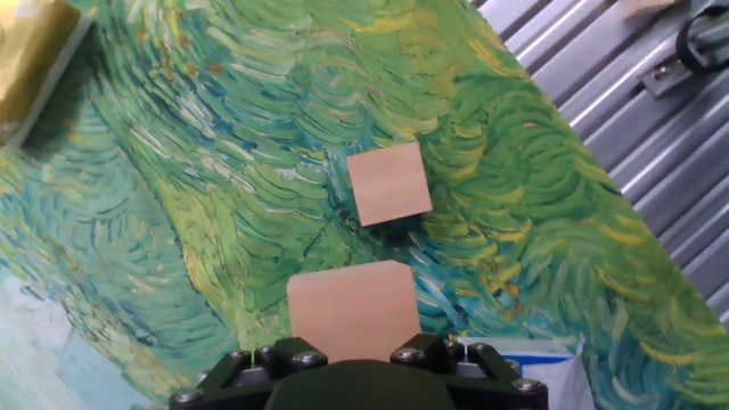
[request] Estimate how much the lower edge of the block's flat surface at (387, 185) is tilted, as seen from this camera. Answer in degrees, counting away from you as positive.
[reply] 1
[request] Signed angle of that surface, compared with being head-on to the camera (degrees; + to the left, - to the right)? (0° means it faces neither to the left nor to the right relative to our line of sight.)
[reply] -4
